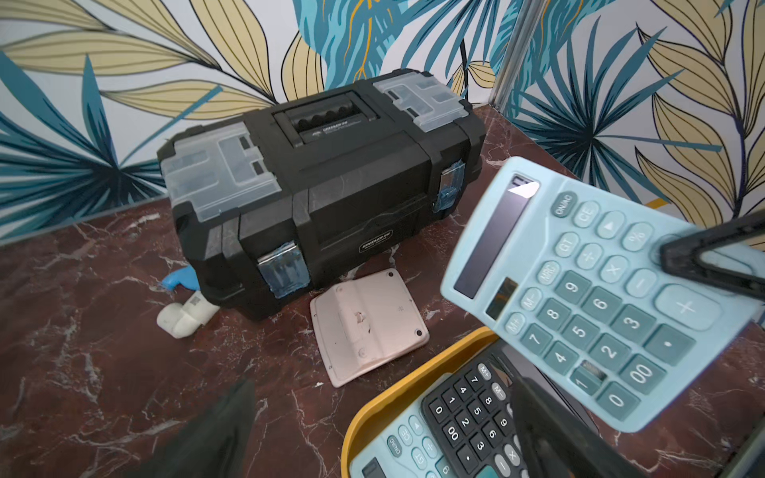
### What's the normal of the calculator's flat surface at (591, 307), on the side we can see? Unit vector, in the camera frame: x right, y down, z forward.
(-0.65, -0.01, -0.76)

